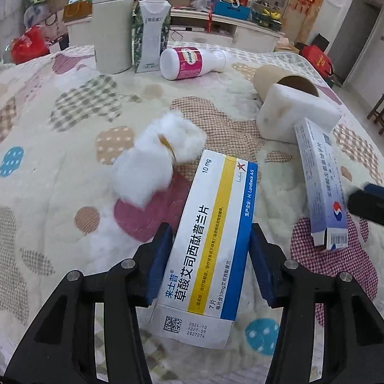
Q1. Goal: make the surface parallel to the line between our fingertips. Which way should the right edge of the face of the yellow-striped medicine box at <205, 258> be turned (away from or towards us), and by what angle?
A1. turn it 9 deg towards us

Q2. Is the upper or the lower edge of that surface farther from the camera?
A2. upper

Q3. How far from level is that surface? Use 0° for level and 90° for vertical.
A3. 2 deg

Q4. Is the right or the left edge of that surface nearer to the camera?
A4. left

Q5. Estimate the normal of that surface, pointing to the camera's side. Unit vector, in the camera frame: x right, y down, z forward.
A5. [0.09, -0.49, -0.87]

